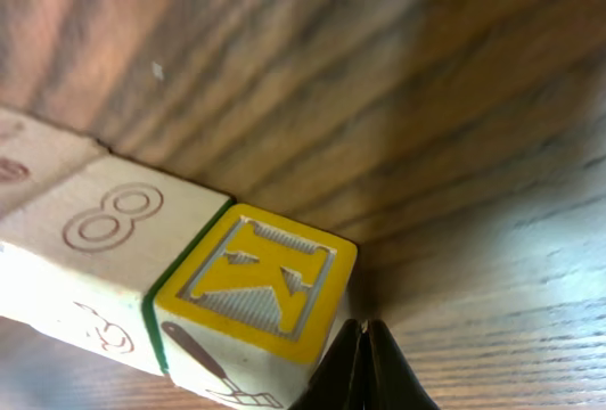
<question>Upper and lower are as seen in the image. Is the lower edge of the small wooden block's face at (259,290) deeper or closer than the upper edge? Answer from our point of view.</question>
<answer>closer</answer>
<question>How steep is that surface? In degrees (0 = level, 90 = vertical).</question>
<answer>84 degrees</answer>
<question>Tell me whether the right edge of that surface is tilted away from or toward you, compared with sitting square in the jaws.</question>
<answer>away</answer>
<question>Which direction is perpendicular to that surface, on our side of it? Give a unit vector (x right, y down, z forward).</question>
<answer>(0.10, -0.66, -0.74)</answer>
